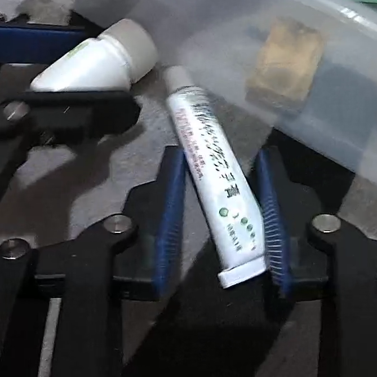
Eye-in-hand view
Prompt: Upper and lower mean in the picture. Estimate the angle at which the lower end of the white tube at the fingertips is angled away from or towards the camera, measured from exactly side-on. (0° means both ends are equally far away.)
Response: Towards by 27 deg

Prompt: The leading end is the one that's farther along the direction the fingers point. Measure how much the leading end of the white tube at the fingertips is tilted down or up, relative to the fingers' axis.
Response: Up by 34 deg

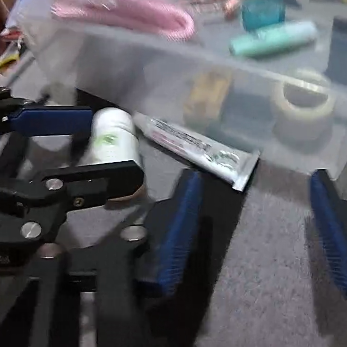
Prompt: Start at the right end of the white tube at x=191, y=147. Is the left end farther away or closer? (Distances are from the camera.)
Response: Farther away

